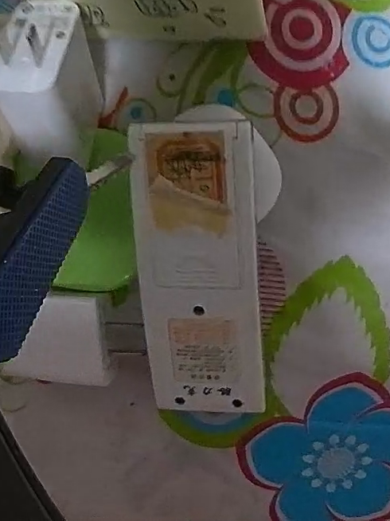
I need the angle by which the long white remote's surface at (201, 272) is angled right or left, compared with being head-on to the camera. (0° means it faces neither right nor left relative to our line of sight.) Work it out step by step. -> Normal (right, down, forward): [-0.18, 0.33, -0.93]
Result: Left by 10 degrees
